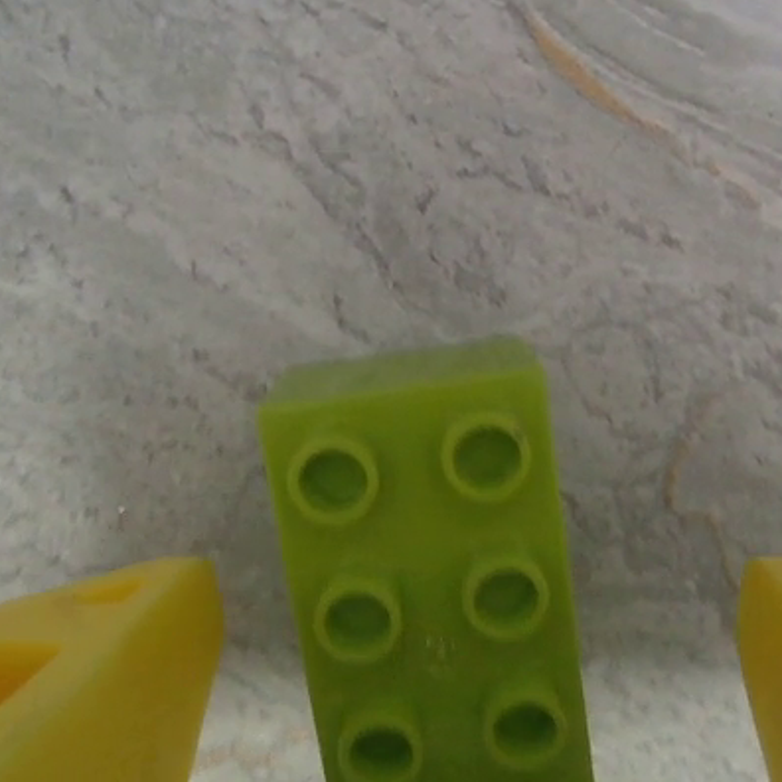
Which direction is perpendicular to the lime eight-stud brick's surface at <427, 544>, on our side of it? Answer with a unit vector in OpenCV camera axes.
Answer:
x=-0.04, y=0.22, z=-0.98
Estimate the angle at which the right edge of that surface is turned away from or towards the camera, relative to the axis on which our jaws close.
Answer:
Away from the camera by 4 degrees.
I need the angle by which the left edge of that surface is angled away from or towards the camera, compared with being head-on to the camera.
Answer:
0 degrees.
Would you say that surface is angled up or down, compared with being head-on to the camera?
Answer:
Down.
